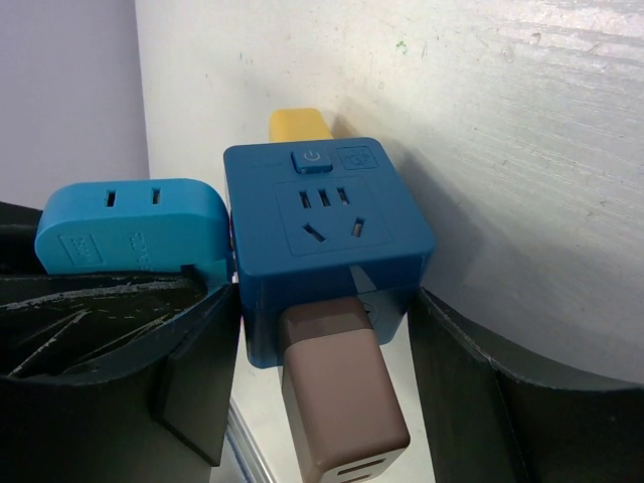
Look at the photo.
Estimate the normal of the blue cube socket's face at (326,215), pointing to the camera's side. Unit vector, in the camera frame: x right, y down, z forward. [0.09, -0.64, -0.76]
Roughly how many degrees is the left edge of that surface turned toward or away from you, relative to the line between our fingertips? Toward by 6 degrees
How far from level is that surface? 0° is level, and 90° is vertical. 77 degrees
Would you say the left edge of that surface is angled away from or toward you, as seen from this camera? Toward
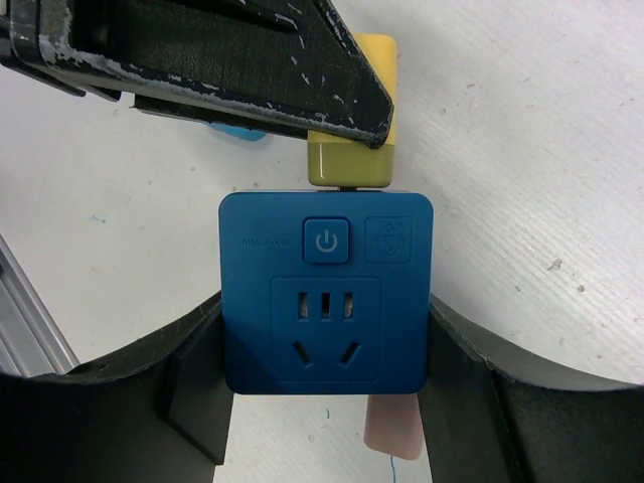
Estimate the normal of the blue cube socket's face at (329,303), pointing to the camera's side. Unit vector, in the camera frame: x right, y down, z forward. [-0.03, 0.08, -1.00]
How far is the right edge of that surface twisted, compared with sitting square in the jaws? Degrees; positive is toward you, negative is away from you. 0
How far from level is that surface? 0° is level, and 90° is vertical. 21 degrees
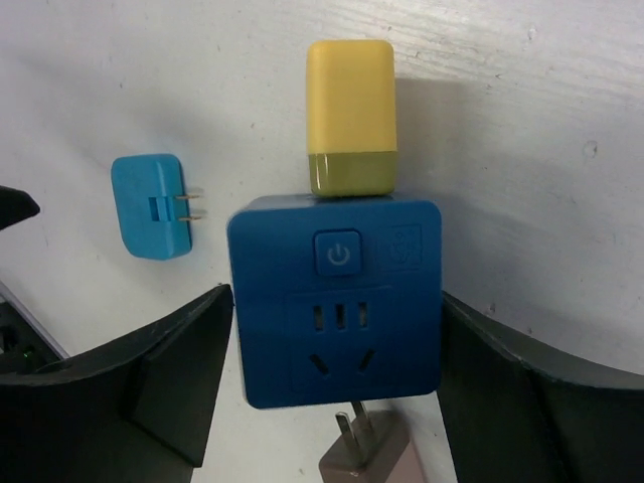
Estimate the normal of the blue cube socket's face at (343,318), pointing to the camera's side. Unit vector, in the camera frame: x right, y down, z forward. [0.07, 0.14, -0.99]
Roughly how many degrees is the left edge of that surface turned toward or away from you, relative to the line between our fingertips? Toward by 5 degrees
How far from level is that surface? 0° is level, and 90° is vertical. 39 degrees
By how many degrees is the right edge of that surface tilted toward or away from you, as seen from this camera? Away by 7 degrees
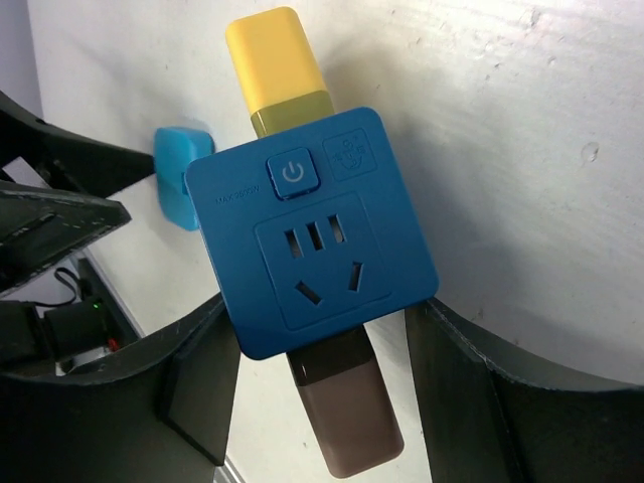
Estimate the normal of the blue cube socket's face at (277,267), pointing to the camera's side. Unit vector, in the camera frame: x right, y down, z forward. [0.03, -0.10, -0.99]
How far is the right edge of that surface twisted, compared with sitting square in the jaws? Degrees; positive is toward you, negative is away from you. -3
